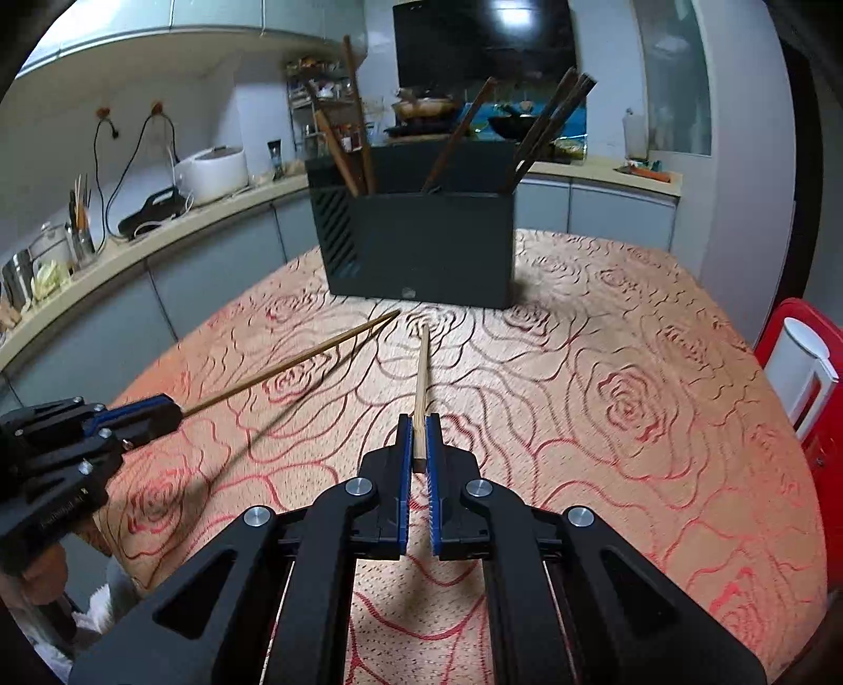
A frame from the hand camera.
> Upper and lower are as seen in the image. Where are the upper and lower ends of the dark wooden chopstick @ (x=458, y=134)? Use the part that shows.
(x=494, y=78) and (x=423, y=192)
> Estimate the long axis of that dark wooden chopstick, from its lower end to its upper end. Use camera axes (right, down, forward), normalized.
(0.41, -0.43, -0.81)
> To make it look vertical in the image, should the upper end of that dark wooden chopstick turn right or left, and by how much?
turn it left by 32°
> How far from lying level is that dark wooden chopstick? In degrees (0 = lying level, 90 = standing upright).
51°
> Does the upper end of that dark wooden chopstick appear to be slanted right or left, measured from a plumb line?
right
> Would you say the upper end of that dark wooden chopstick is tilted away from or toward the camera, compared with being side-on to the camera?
toward
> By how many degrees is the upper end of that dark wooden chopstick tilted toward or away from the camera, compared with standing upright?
toward by 25°
